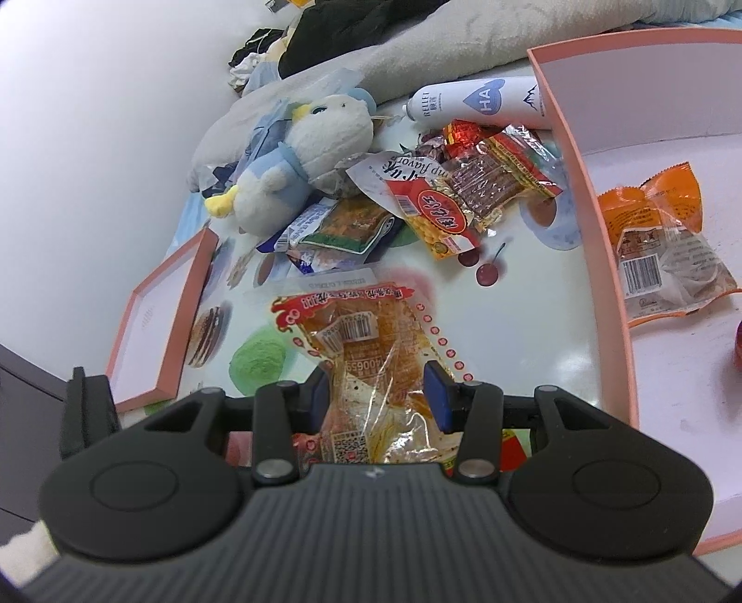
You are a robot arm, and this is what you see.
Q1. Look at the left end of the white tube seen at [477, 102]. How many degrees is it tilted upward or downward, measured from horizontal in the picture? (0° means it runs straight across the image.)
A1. 4° down

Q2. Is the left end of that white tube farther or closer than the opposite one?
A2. farther

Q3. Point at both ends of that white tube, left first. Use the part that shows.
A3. [405, 109] and [548, 100]

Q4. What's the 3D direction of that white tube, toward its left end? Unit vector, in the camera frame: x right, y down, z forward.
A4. [-0.69, -0.26, 0.68]

